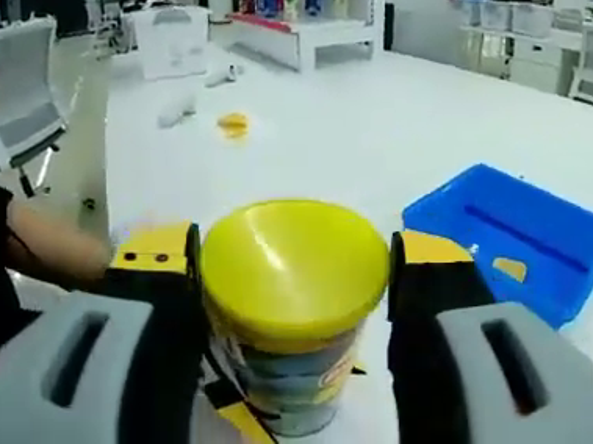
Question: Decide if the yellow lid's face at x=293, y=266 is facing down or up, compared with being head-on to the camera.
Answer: up

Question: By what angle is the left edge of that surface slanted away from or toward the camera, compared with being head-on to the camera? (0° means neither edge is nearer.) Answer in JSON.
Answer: {"direction": "toward", "degrees": 2}

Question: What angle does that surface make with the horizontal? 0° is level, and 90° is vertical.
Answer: 7 degrees

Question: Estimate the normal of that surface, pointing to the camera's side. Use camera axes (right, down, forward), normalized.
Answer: (0.03, -0.67, -0.74)

